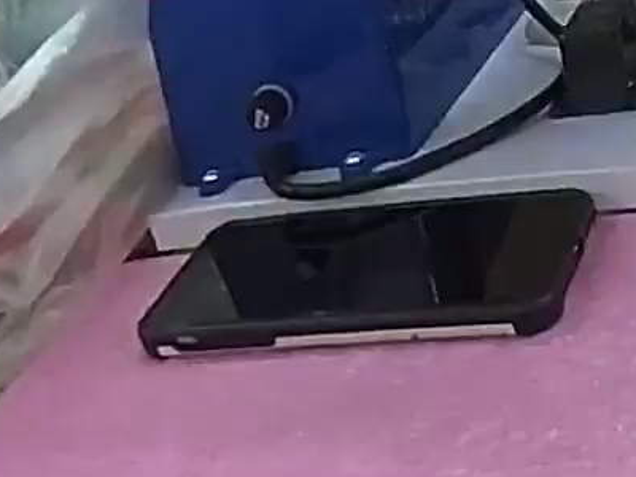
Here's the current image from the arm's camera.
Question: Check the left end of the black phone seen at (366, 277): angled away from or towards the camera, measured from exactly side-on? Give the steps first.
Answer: Ends: left (135, 305); right (599, 254)
Axis, right to left (right, down, forward): (-0.91, 0.10, 0.41)
Result: Away

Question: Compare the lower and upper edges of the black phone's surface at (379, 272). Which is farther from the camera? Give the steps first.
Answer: Normal (right, down, forward): (-0.28, -0.86, -0.42)
Result: Upper

